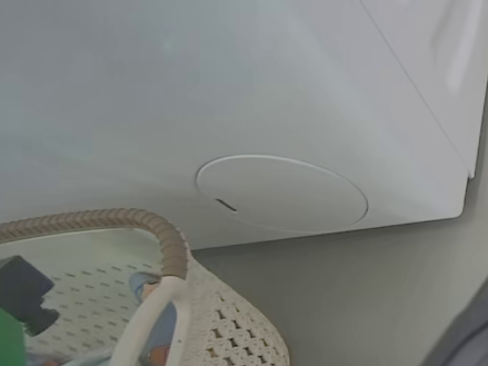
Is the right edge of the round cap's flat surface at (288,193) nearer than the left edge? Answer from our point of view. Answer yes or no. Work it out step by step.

Normal (right, down, forward): (-0.27, 0.84, -0.47)
Result: Yes

